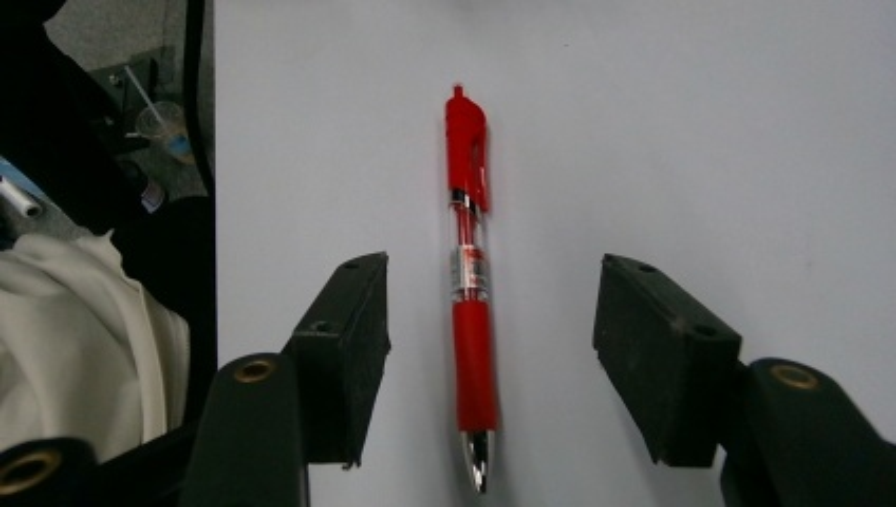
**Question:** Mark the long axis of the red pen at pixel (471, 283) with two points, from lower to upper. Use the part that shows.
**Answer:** (478, 493) and (464, 85)

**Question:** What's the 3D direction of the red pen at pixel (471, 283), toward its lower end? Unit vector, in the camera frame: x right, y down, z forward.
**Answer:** [0.01, 0.90, -0.43]

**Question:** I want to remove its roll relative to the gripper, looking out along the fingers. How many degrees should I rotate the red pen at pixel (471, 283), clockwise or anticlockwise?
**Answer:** turn it 1 deg clockwise

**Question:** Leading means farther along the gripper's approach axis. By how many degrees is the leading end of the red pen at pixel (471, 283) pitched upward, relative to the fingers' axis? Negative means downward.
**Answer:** 47

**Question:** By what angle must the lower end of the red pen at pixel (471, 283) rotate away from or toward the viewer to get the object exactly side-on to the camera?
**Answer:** turn it 26 deg away from the viewer

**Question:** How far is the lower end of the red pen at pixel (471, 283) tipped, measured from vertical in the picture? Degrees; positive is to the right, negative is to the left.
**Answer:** 2

